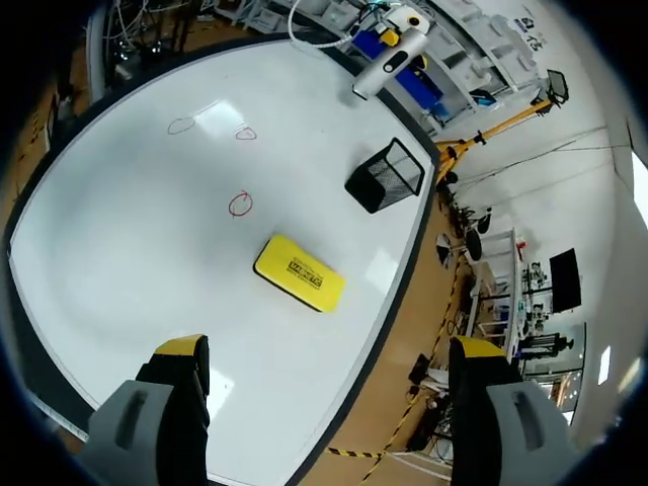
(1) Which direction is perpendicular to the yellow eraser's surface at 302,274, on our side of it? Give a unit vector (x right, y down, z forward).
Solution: [0.49, -0.23, -0.84]
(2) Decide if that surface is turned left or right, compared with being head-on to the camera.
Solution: Right
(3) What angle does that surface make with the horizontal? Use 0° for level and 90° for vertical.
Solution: 1 deg
